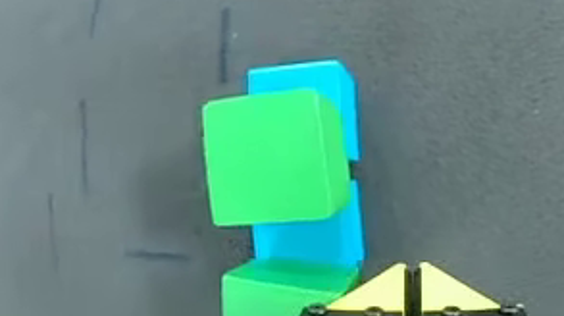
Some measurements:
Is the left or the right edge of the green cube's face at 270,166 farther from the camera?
left
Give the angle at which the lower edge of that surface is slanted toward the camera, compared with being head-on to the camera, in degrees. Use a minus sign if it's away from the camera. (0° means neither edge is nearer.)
0
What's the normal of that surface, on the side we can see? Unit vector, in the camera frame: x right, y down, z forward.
[-0.31, -0.03, -0.95]
